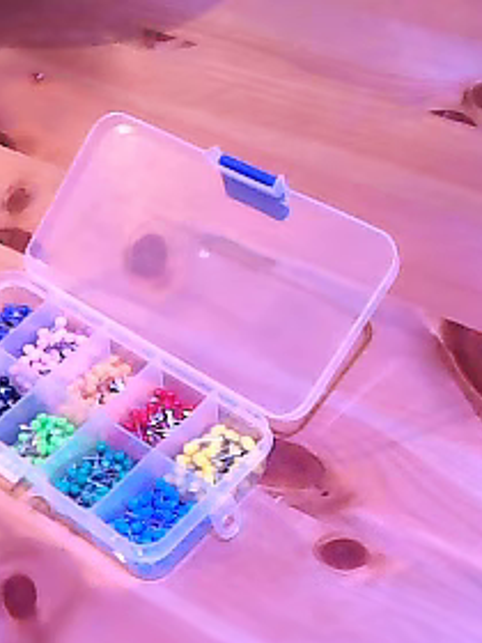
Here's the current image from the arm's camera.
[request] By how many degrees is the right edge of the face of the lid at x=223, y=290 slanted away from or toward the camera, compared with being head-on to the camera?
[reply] toward by 3°
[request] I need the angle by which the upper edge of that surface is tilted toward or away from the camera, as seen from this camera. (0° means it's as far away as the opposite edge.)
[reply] away by 45°
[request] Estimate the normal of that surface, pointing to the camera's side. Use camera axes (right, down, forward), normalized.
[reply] x=-0.03, y=-0.69, z=-0.73
